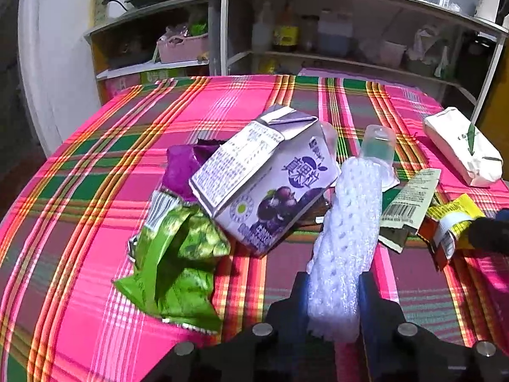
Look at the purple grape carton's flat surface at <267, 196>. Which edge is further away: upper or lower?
the lower edge
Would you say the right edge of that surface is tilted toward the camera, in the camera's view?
no
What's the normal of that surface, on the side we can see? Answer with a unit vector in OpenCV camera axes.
x=0.56, y=0.38, z=-0.74
